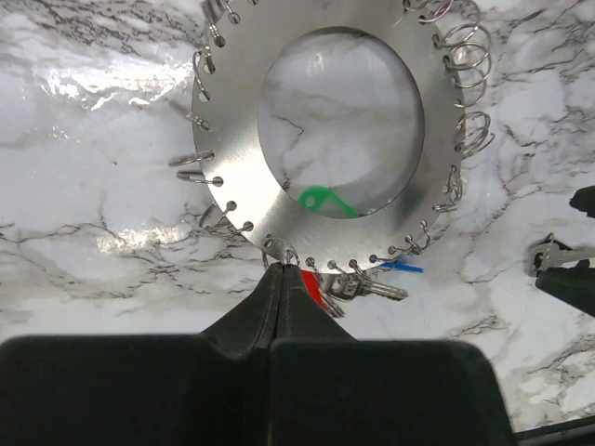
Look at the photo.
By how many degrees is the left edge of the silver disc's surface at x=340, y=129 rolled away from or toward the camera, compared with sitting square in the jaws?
Toward by 11°
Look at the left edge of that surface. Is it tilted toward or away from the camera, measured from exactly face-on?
Toward
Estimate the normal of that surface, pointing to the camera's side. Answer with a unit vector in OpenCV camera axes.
x=0.18, y=0.31, z=-0.93
